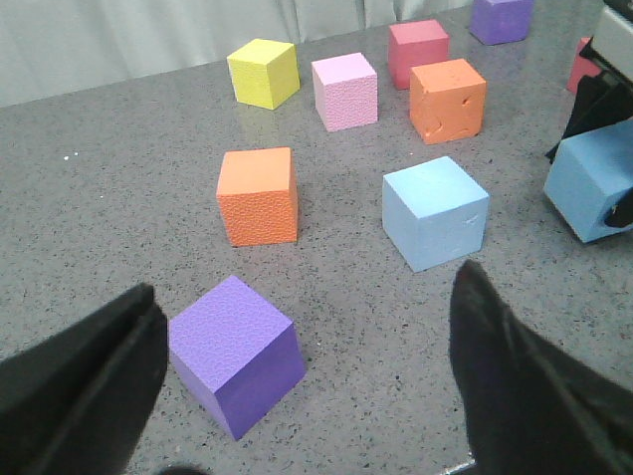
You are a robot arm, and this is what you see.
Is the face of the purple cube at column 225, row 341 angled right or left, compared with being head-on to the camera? Left.
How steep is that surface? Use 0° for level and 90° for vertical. 0 degrees.
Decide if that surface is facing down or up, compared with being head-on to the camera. Up.
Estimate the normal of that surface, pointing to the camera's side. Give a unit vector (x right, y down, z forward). (-0.09, -0.71, -0.70)
